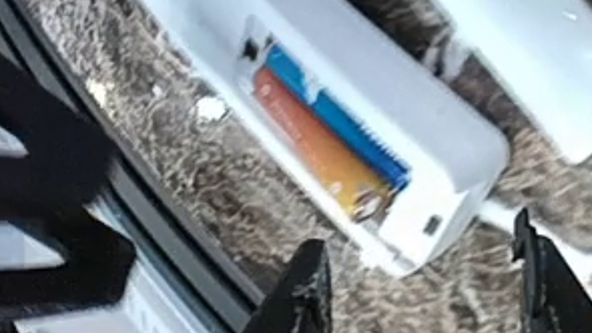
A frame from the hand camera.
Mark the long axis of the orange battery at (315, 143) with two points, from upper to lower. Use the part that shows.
(255, 72) and (377, 212)

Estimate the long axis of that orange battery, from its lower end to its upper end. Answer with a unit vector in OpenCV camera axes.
x=-0.57, y=-0.70, z=0.42

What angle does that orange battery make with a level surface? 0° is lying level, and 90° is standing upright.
4 degrees

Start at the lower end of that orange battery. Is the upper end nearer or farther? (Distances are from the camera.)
Farther

